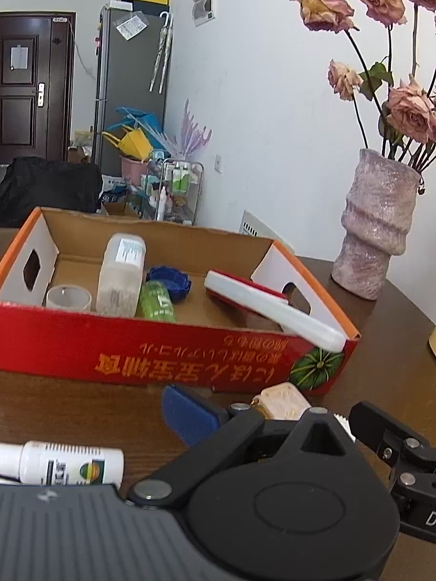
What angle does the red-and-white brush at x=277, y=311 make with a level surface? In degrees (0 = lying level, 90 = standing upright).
18°
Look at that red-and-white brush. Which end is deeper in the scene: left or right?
left
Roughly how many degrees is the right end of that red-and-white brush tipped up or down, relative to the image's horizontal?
27° down
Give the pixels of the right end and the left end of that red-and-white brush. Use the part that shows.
x=346, y=349 and x=205, y=276
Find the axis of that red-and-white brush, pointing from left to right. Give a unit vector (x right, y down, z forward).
(0.46, 0.23, -0.86)
